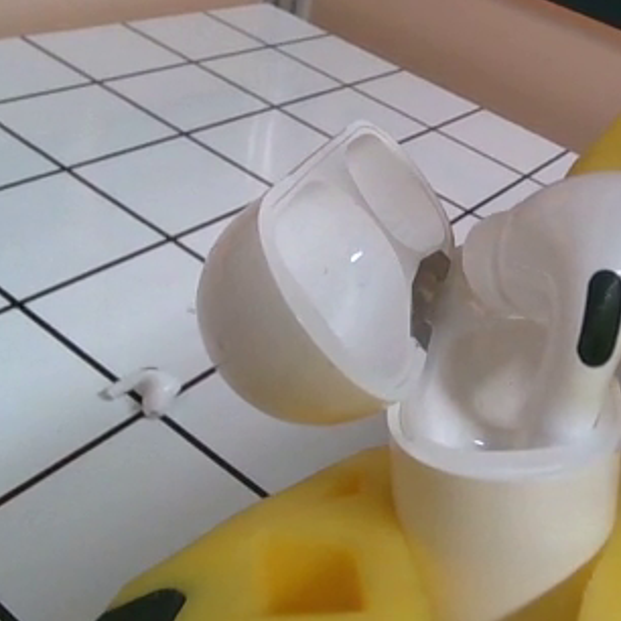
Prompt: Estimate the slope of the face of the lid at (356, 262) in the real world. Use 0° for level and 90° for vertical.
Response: 32°

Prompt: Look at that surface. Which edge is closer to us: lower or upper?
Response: the lower edge

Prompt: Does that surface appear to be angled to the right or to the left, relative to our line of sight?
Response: to the right

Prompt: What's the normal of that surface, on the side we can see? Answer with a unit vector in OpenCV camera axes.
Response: x=0.26, y=-0.32, z=-0.91

